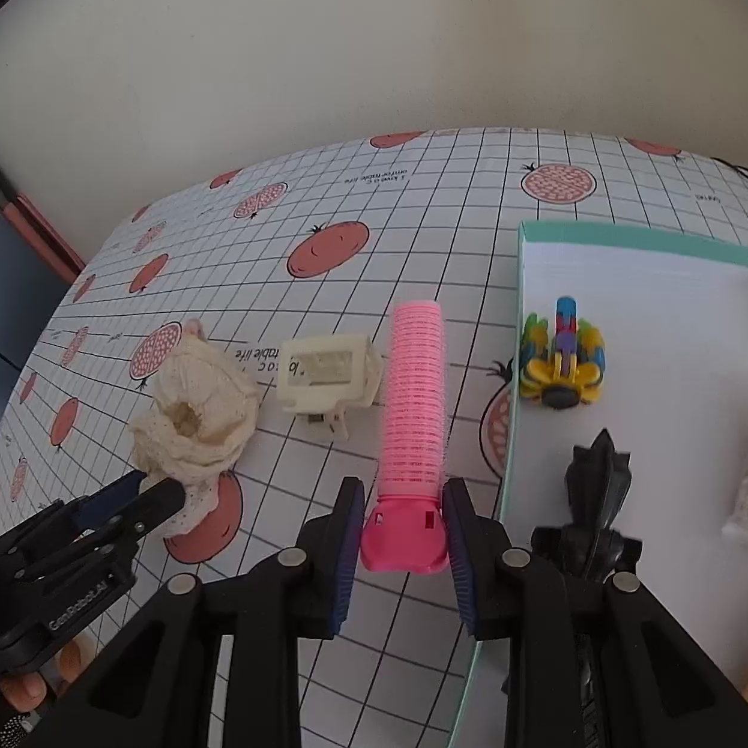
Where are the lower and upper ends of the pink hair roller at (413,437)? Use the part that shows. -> (405,573) and (419,300)
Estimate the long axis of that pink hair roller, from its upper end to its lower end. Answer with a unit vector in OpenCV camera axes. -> x=-0.09, y=0.90, z=-0.43
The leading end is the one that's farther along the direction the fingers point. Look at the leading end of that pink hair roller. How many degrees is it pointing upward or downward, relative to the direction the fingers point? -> up by 52 degrees
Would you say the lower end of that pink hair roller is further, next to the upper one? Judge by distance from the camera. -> no
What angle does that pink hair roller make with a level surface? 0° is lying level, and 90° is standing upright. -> 5 degrees
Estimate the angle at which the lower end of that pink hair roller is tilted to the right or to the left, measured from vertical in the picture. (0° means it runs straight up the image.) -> left by 3 degrees
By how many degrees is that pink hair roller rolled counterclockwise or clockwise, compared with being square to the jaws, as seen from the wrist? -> CW by 4 degrees
